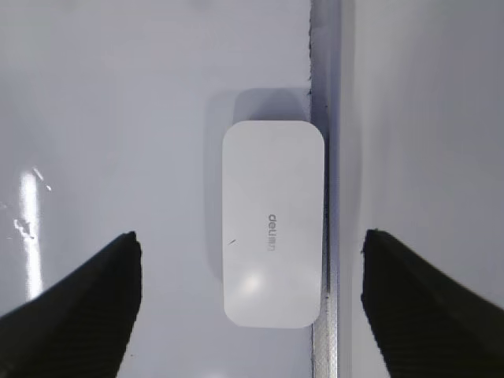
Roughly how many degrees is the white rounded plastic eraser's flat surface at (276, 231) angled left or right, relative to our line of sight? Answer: 0°.
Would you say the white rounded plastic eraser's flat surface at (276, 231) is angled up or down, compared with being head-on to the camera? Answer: Down.
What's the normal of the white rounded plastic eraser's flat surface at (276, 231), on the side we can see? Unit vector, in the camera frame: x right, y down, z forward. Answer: [-0.06, 0.22, -0.97]
